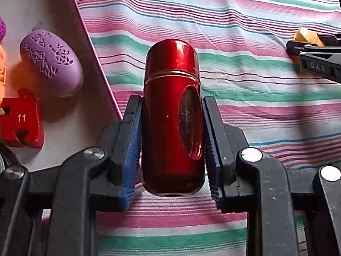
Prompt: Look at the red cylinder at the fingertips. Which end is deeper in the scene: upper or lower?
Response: Upper.

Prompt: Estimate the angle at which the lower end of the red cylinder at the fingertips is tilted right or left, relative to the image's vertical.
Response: Left by 1°.

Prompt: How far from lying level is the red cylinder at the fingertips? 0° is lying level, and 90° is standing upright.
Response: 8°.

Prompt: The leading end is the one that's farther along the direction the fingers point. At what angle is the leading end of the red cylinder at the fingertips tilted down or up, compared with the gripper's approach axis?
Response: Up by 37°.

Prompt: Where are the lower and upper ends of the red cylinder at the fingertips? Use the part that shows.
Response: (170, 196) and (173, 39)

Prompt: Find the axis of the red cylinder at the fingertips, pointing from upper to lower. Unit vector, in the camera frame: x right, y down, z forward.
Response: (-0.02, 0.95, -0.30)

